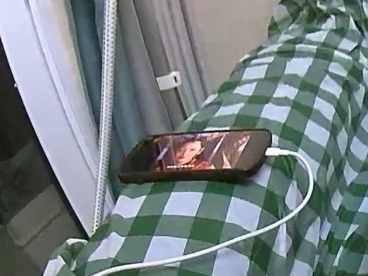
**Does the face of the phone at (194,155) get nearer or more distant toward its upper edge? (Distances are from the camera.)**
More distant.

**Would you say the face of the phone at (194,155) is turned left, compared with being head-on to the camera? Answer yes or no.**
Yes.

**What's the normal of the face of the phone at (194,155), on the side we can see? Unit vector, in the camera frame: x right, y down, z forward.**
[-0.24, -0.86, -0.46]

